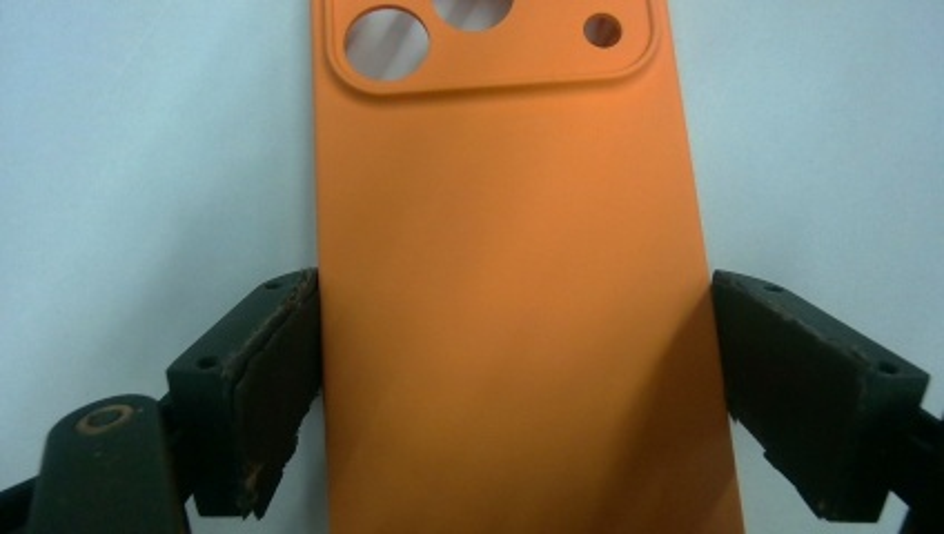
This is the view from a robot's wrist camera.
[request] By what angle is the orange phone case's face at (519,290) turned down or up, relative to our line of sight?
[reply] up by 5°
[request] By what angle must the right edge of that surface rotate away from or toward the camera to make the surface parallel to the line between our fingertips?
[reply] turn it toward the camera by 1°
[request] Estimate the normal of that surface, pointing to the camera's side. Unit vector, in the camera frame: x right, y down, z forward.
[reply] (0.02, -0.14, -0.99)
